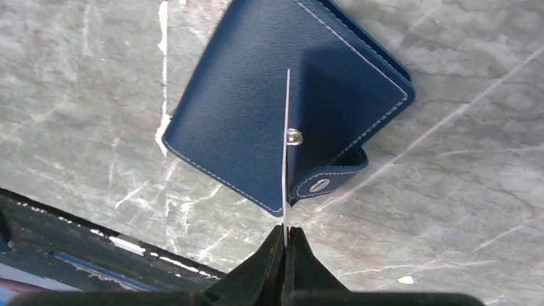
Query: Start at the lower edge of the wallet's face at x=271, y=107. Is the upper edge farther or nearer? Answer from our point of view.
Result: nearer
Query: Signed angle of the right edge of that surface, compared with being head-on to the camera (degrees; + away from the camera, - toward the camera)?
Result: -18
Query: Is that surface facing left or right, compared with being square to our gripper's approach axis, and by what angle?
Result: 12° left
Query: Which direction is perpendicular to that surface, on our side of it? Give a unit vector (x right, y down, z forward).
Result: (-0.28, 0.53, -0.80)
